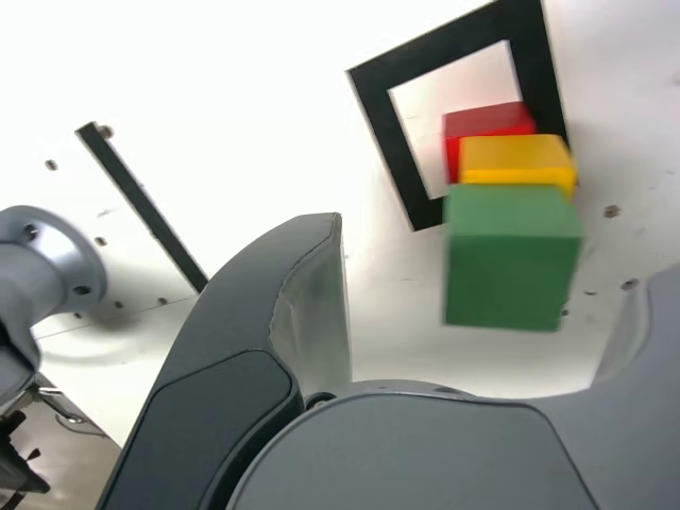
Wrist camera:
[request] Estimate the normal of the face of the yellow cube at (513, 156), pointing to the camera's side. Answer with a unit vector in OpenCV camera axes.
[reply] x=-0.14, y=-0.81, z=-0.57
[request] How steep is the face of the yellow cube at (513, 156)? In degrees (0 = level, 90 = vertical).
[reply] 88°
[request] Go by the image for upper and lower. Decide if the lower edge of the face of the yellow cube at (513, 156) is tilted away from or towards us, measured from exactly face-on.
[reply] towards
